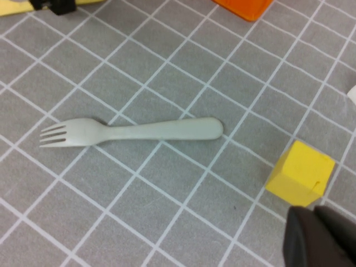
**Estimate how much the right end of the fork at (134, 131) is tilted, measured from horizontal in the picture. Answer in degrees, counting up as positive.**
2

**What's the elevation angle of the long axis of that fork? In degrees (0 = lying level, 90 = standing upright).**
3°

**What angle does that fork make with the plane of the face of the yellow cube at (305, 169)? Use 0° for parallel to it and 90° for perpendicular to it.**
2°

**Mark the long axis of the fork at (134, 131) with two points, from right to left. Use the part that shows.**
(222, 129) and (39, 134)

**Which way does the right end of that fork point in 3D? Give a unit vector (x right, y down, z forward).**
x=0.98, y=-0.03, z=0.21

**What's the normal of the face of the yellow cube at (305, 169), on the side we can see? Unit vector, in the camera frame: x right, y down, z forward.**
x=0.14, y=-0.46, z=-0.88

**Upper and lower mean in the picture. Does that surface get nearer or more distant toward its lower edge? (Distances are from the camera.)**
nearer

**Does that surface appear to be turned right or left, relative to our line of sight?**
right

